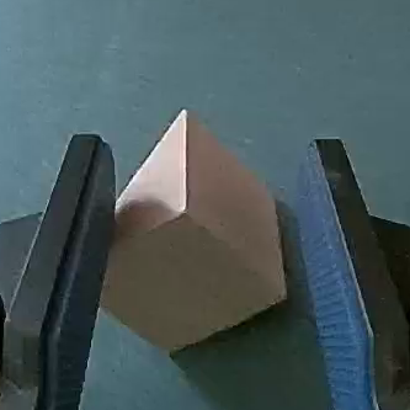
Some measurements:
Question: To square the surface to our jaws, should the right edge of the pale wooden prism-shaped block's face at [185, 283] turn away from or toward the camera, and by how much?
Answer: turn it toward the camera by 5 deg

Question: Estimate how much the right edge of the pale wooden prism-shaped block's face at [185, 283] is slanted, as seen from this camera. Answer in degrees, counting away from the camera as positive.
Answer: 7

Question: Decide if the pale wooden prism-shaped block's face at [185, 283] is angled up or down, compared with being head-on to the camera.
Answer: down

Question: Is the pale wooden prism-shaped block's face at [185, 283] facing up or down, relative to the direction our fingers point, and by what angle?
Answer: down by 8 deg

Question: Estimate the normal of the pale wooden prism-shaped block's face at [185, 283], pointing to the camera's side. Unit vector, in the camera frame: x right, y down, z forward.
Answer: [0.10, 0.66, -0.75]

